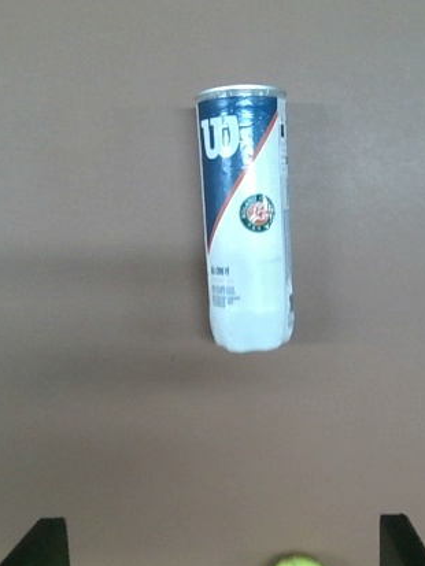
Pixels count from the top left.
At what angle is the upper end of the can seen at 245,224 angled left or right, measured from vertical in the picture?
left by 4°
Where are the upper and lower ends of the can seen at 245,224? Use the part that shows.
236,85 and 253,351
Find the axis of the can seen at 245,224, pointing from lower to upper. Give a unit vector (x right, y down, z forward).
[-0.08, -0.99, -0.14]
